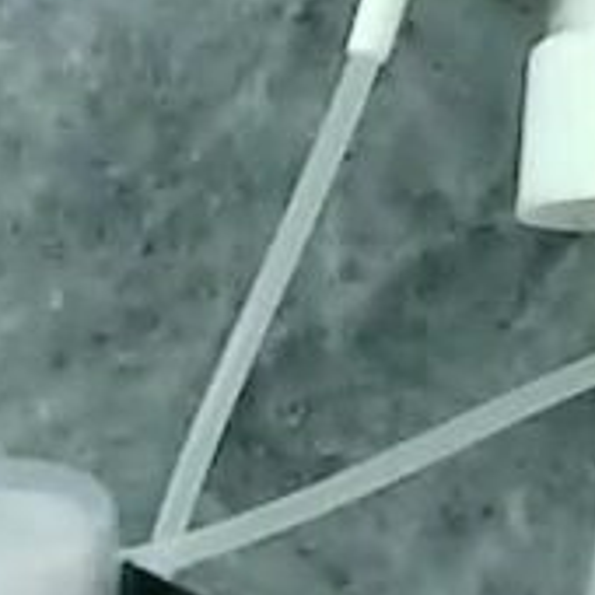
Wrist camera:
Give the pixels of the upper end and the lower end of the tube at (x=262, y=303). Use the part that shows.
(x=371, y=57) and (x=158, y=538)

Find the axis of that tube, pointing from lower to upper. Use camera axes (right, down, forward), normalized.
[0.40, -0.91, 0.10]

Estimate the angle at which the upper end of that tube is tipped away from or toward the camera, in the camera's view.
away by 5 deg

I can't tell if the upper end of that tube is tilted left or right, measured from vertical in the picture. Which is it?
right

